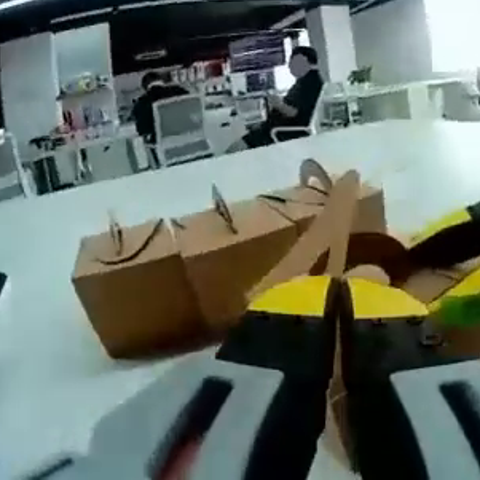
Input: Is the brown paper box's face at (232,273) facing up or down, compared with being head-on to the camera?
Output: down
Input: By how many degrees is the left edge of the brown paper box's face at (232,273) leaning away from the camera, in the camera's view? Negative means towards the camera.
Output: -17
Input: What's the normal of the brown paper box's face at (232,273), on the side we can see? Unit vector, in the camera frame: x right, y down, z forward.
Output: (0.28, 0.35, -0.89)
